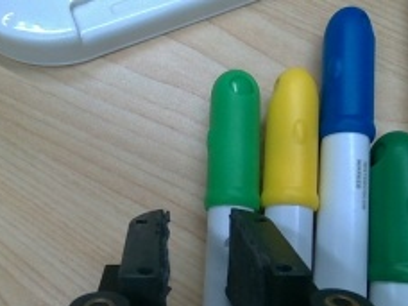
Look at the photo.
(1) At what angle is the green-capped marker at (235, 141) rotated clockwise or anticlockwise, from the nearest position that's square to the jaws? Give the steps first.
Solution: Ends: upper (239, 70); lower (232, 207)
Axis, lower to upper (right, down, forward): (0.06, -0.94, 0.35)
Fingers: (-0.10, -0.16, 0.98)
Result: clockwise by 5 degrees
